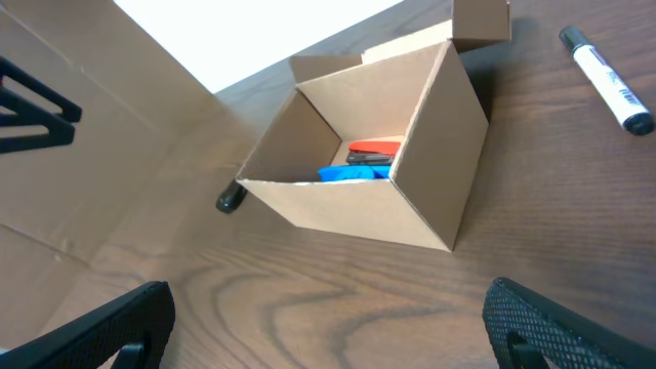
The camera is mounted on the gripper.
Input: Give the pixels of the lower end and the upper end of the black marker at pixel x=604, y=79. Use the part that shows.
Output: x=647, y=133 and x=564, y=28
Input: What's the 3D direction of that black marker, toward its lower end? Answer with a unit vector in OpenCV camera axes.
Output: x=-0.12, y=0.75, z=-0.65
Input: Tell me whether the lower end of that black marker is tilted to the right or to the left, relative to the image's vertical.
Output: To the right.
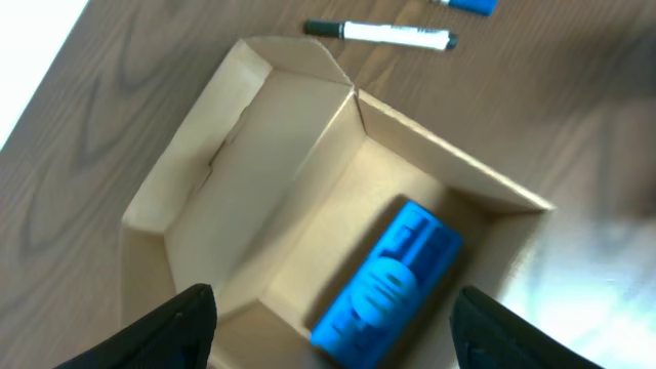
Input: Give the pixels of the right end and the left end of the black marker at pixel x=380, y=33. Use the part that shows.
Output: x=457, y=41 and x=305, y=27
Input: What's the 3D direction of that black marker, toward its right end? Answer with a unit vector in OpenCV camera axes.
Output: x=0.95, y=0.19, z=-0.24
